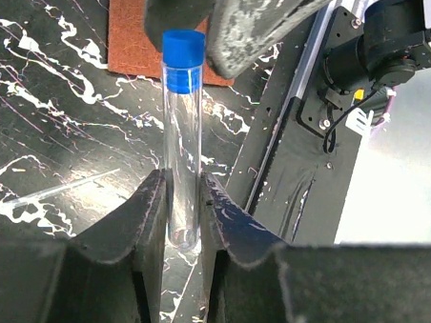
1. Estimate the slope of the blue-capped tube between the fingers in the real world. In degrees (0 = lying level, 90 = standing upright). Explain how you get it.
Ends: lower [183, 251]; upper [183, 30]
Axis, upper to lower (right, down, forward): (-0.05, 0.78, 0.62)
Up: (0.45, -0.11, -0.89)
Result: 41 degrees
